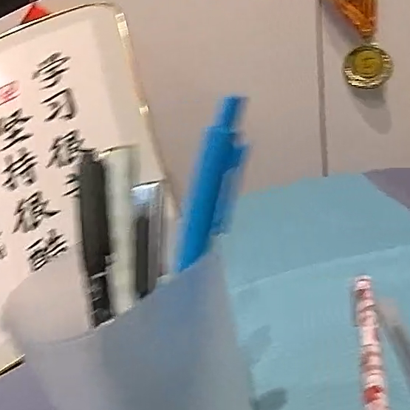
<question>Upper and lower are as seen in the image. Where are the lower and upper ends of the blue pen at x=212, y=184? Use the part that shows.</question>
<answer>x=191, y=273 and x=239, y=97</answer>
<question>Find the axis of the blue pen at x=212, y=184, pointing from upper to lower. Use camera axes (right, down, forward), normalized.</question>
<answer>[-0.20, 0.95, 0.22]</answer>
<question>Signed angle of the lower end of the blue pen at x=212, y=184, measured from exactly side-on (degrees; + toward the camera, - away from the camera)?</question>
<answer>-10</answer>
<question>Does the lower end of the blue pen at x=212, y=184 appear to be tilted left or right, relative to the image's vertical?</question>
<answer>Left</answer>
